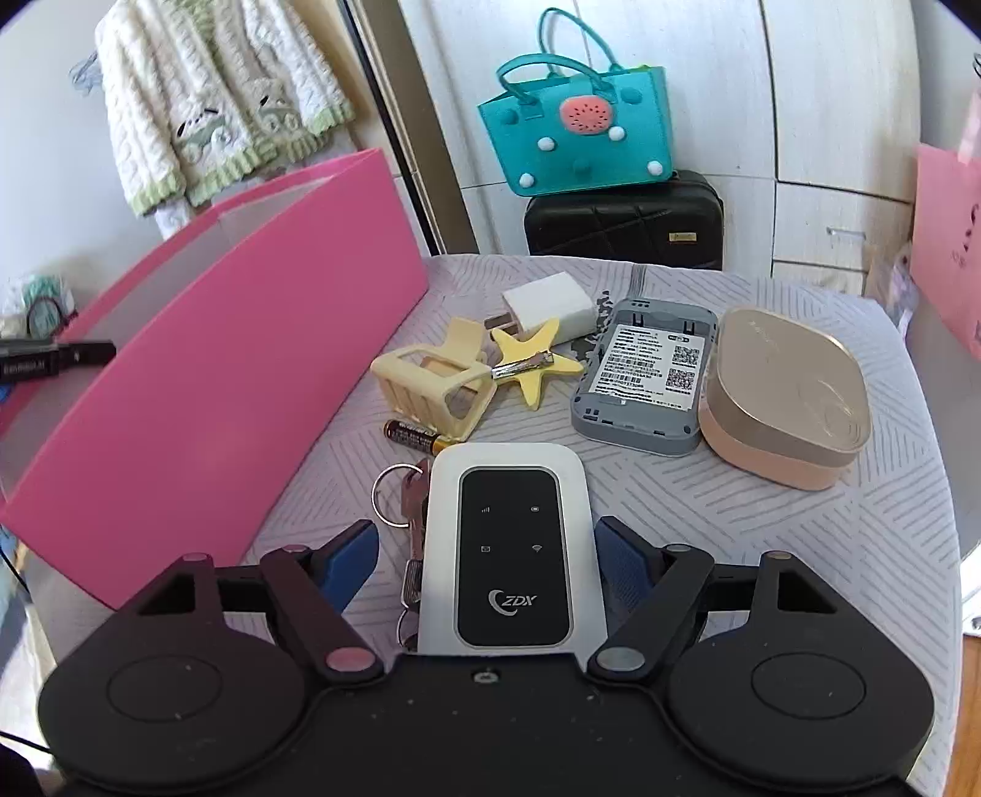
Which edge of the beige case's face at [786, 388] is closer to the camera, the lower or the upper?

The lower edge

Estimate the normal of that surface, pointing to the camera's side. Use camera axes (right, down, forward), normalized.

x=-0.06, y=-0.64, z=-0.77

